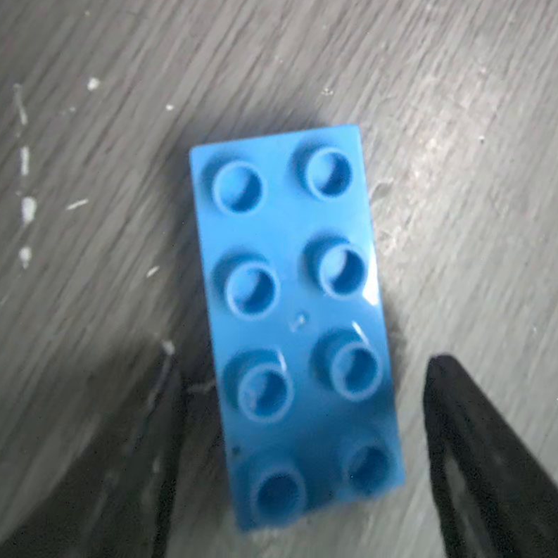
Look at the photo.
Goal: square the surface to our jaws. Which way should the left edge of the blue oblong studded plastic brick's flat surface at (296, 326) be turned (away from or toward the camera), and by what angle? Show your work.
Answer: Normal (right, down, forward): (0.12, 0.23, -0.96)
Line between the fingertips: (1.00, 0.00, -0.03)
Result: turn it away from the camera by 9 degrees
